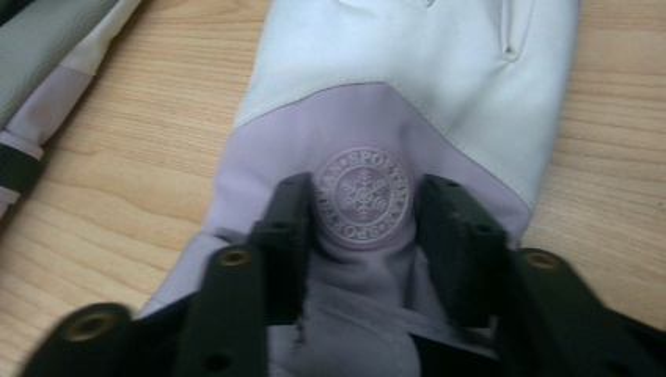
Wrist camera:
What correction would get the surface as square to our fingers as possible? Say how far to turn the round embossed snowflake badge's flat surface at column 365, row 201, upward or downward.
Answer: Turn it down by 12°.
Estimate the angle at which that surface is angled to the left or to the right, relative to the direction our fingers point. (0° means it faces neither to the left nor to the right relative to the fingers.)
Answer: Left by 3°.
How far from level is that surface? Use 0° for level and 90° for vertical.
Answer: 27°.
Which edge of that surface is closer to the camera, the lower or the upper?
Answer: Upper.
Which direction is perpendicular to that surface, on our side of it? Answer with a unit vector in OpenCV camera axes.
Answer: (-0.04, 0.10, -0.99)
